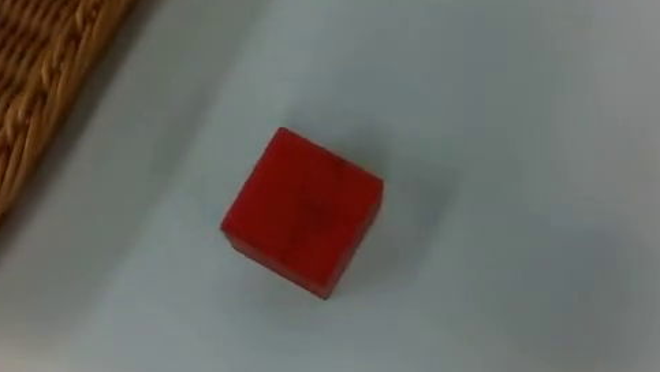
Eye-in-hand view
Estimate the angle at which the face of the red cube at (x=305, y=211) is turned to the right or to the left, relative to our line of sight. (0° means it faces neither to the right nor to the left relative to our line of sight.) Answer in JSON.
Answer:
{"direction": "left", "degrees": 4}
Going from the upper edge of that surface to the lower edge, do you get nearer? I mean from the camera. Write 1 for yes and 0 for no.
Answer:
1
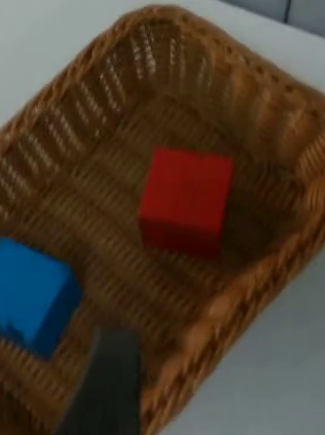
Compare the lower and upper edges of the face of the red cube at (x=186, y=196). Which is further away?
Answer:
the upper edge
